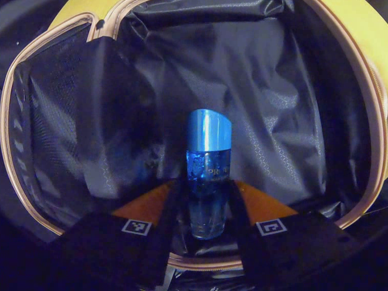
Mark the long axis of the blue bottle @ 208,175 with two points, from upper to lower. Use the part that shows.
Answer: 211,109 and 204,239
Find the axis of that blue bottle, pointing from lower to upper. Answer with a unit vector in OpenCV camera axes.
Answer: x=0.04, y=-0.98, z=-0.17
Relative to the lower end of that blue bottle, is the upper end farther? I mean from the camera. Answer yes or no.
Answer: No
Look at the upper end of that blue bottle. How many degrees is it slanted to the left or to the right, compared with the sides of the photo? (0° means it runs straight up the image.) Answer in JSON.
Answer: {"direction": "right", "degrees": 3}
